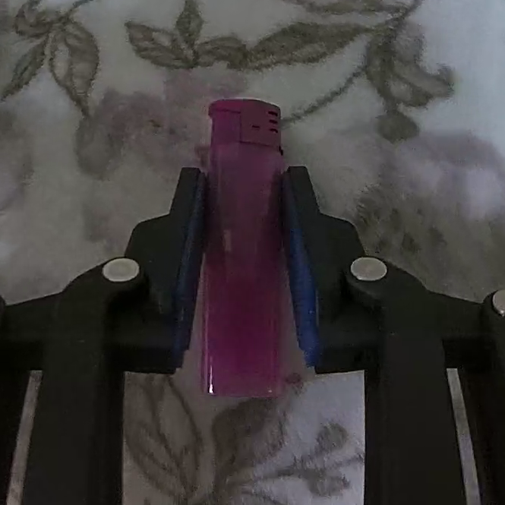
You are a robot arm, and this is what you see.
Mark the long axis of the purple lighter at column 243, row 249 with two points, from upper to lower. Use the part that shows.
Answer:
column 245, row 99 and column 241, row 396
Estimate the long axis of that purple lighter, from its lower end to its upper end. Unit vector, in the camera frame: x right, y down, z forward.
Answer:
(0.01, -0.99, 0.11)
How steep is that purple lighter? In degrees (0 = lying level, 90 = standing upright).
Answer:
1°
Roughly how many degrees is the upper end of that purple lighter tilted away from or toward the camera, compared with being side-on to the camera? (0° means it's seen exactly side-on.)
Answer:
Away from the camera by 7°
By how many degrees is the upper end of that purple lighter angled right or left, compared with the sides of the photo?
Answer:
Right by 1°
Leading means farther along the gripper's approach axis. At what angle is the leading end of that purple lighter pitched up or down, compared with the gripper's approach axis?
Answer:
Up by 45°
